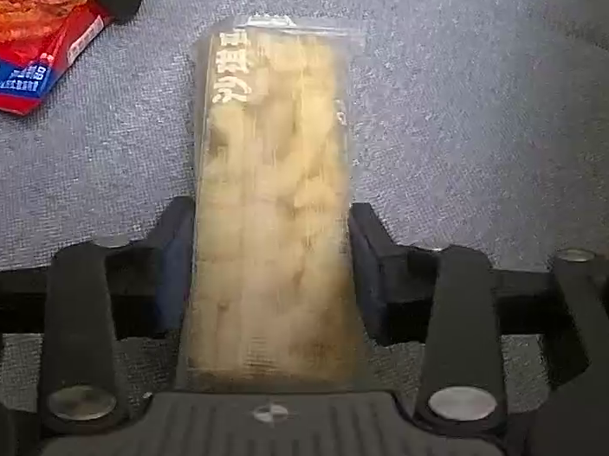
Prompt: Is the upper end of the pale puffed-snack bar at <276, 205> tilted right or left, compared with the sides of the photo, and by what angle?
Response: 0 degrees

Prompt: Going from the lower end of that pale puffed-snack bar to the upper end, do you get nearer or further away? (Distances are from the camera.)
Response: Further away

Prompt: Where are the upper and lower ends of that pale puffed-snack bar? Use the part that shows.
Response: <277, 18> and <274, 391>

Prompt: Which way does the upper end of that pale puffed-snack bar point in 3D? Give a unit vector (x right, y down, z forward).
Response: x=-0.02, y=-0.89, z=0.45

